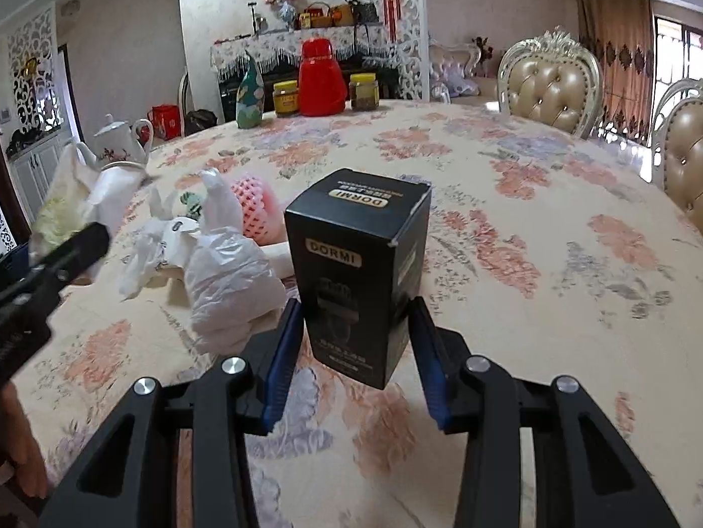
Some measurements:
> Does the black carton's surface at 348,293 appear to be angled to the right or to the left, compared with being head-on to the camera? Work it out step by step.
Normal (right, down, forward): [-0.45, 0.57, -0.69]
Result: left
